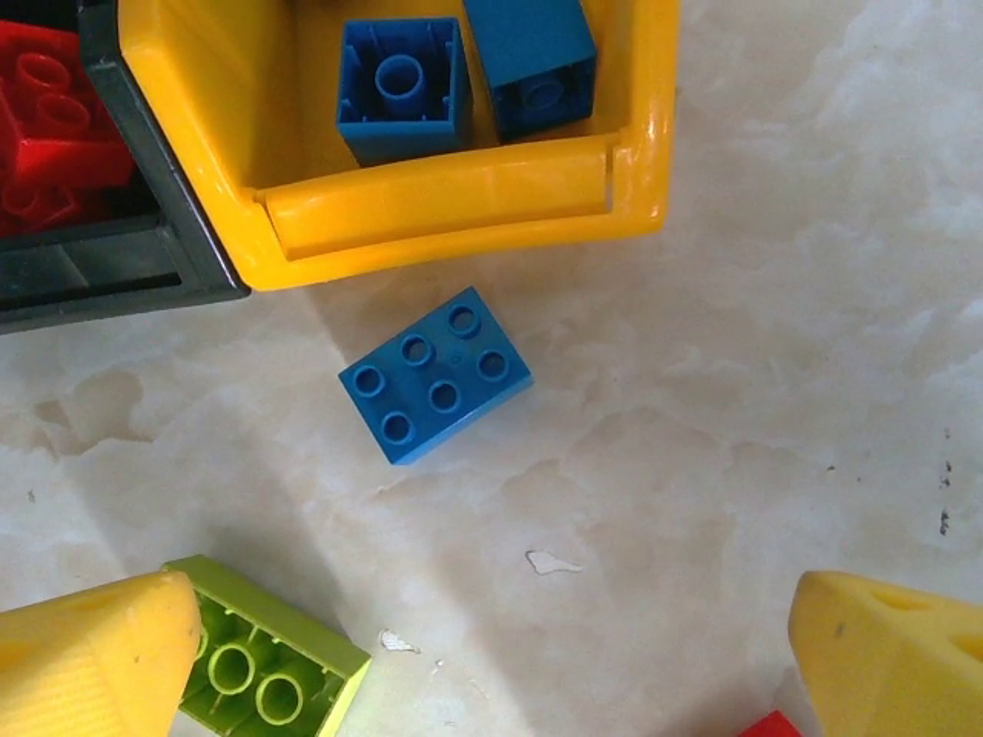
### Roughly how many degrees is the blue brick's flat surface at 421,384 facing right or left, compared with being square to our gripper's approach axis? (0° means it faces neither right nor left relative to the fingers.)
Left by 8°

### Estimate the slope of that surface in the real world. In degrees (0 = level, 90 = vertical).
2°

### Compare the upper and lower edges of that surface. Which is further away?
Upper

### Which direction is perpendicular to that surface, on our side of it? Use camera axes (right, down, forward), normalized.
[-0.10, -0.20, -0.97]

